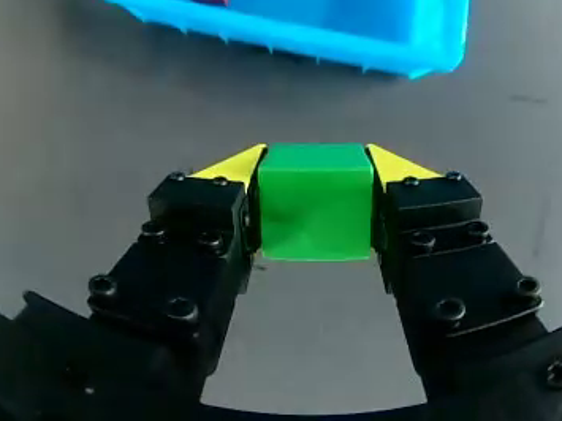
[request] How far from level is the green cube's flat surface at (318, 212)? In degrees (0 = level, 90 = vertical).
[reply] 7°
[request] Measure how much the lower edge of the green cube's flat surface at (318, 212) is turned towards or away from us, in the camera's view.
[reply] 20° away
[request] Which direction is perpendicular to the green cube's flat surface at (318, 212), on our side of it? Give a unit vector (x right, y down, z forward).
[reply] [-0.11, 0.34, -0.93]
